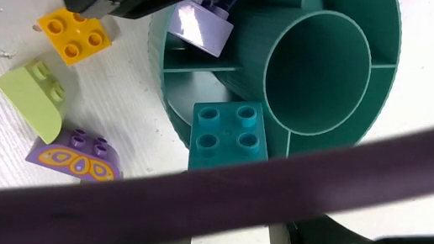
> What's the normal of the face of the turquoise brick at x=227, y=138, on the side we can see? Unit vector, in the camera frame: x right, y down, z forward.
[-0.01, -0.67, -0.74]
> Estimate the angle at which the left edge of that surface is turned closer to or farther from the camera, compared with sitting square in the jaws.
3 degrees closer to the camera
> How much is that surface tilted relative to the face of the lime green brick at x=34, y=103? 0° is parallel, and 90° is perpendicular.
64 degrees
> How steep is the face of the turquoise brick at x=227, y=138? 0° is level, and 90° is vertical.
64 degrees
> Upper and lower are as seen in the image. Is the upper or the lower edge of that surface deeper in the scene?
the upper edge
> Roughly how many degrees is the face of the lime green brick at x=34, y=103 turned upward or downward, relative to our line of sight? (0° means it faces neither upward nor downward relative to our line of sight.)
17 degrees downward
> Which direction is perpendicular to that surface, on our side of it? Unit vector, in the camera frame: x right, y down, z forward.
[0.29, 0.32, -0.90]
